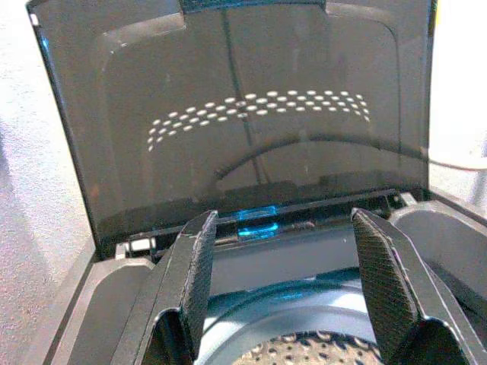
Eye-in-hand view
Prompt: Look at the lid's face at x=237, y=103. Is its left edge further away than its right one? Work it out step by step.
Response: Normal (right, down, forward): x=0.17, y=0.33, z=-0.93
Result: no

